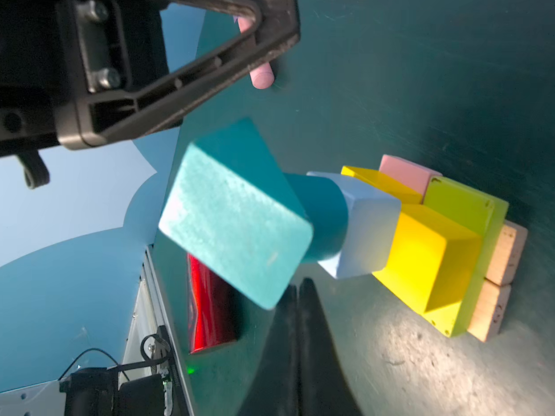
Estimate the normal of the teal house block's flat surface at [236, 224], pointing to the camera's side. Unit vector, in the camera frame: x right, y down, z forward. [-0.27, 0.34, -0.90]
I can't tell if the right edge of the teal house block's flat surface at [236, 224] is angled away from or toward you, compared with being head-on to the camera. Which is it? Toward me
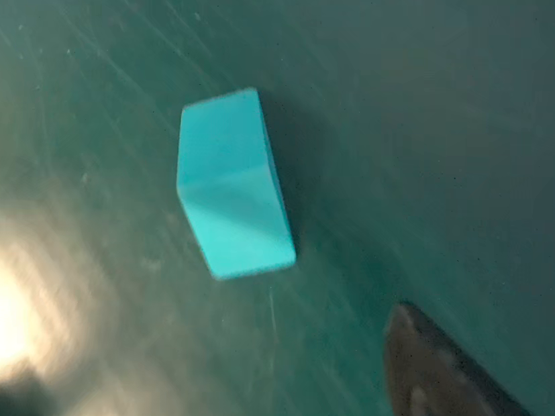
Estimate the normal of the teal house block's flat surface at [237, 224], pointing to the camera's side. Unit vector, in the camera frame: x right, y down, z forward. [0.18, 0.74, -0.65]
